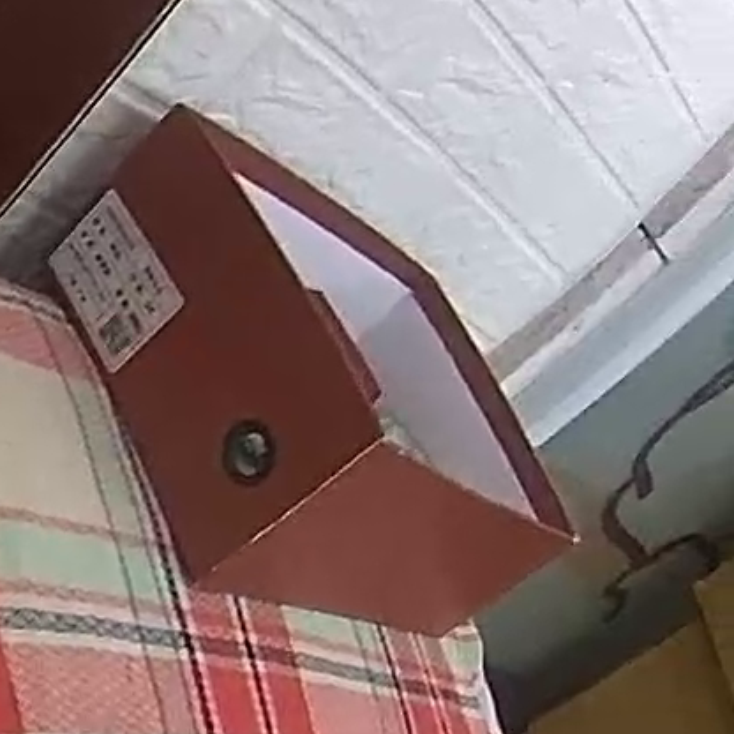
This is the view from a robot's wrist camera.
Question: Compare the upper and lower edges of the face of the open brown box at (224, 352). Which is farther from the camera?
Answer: the upper edge

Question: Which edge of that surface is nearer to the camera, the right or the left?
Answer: the right edge

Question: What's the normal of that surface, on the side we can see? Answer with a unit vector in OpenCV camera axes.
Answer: x=-0.44, y=-0.19, z=-0.88

